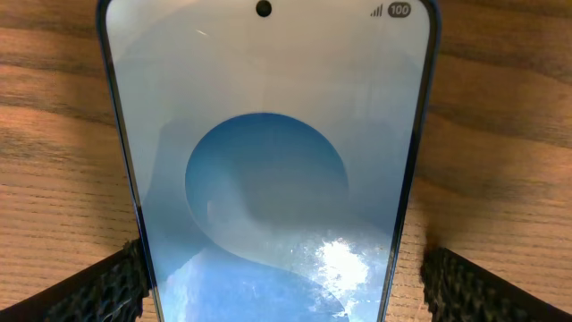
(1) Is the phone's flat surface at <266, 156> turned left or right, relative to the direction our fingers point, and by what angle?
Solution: 1° left.
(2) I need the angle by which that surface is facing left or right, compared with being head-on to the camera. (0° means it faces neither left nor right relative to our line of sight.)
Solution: 5° left.
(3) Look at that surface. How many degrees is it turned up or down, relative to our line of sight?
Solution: 22° down.
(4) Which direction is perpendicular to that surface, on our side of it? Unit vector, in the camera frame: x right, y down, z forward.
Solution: (-0.02, 0.38, -0.92)
